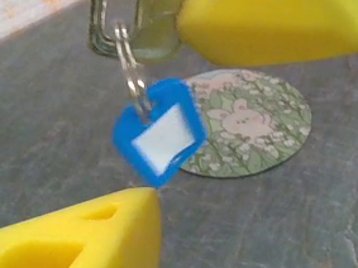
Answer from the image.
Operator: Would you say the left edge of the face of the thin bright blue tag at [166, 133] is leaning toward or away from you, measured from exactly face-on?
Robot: Toward.
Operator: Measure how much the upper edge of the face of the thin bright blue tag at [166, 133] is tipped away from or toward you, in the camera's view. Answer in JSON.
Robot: {"direction": "toward", "degrees": 23}
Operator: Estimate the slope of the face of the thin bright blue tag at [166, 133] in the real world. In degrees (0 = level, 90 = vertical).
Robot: 76 degrees.
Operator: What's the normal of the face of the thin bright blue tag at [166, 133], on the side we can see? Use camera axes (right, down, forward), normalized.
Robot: x=0.40, y=0.37, z=-0.84
